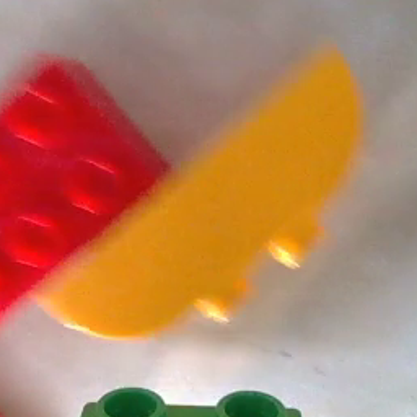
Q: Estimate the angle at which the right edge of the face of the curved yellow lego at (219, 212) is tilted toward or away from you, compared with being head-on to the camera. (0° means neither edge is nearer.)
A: toward by 3°
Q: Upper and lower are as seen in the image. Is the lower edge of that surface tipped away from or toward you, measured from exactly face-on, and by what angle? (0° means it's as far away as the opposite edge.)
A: away by 13°
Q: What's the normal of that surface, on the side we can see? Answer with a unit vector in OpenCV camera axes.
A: [-0.07, 0.21, -0.97]
